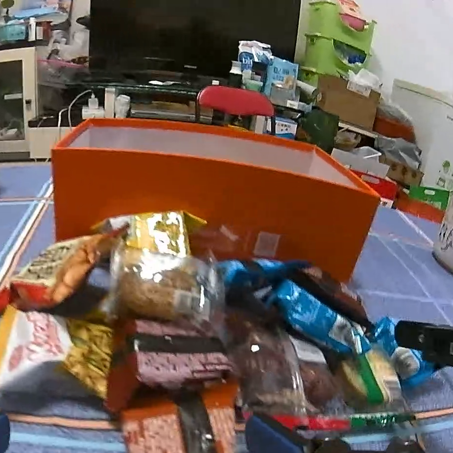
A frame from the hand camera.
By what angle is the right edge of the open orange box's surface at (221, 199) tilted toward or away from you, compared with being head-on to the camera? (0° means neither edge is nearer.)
8 degrees away from me
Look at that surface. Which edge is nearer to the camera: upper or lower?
The upper edge
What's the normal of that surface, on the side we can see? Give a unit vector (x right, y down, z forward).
[0.13, 0.44, -0.89]
